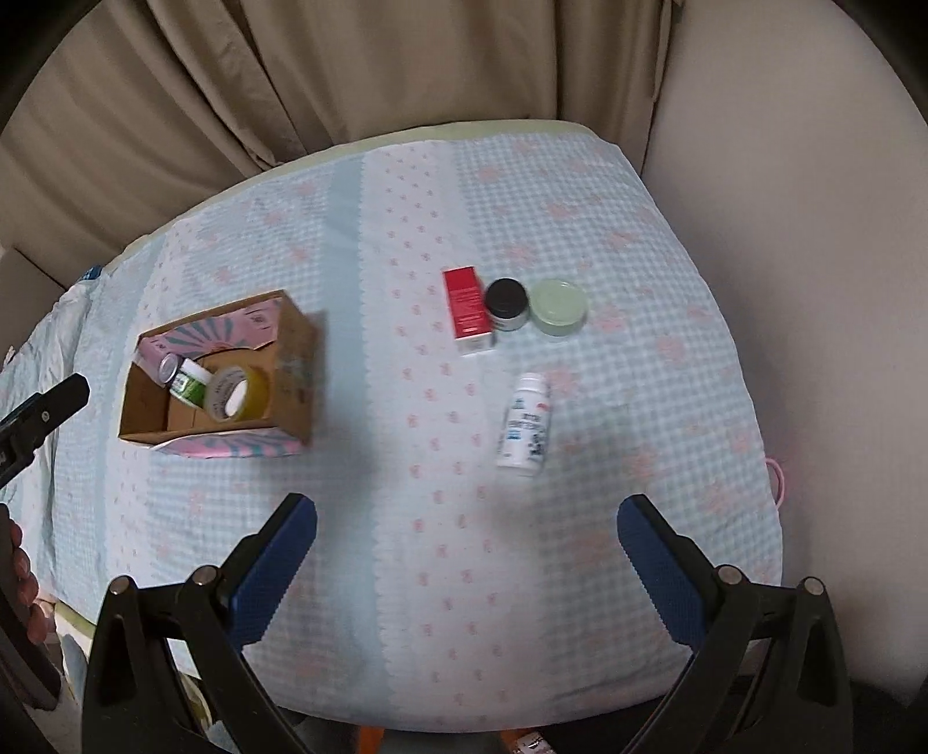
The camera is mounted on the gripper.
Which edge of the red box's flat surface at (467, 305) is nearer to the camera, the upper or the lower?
the lower edge
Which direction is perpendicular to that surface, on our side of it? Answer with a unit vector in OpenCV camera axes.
x=-0.12, y=-0.36, z=-0.93
